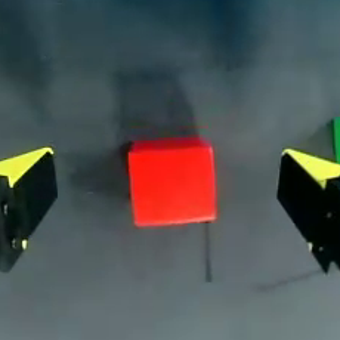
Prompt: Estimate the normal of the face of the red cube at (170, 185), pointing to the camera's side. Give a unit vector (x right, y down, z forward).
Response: [0.06, 0.21, -0.98]

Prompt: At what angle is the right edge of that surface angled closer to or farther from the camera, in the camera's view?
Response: 4° farther.

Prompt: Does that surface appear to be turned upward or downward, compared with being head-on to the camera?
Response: Down.

